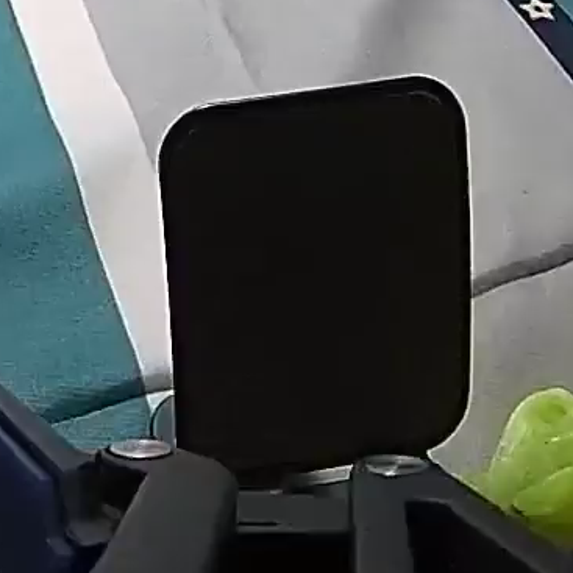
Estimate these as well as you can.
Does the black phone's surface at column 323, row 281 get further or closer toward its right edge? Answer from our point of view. Further.
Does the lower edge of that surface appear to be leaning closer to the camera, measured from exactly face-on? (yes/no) No.
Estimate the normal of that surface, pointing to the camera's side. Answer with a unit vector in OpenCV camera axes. [0.24, 0.25, -0.94]
